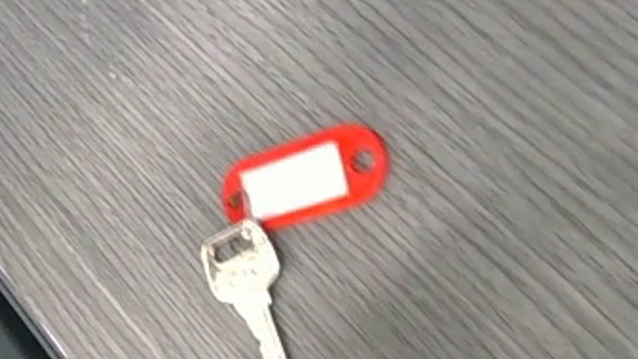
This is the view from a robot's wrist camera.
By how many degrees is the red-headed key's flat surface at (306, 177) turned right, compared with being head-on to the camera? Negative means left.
-21
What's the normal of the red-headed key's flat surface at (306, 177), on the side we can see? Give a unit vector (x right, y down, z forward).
(-0.34, -0.09, -0.93)
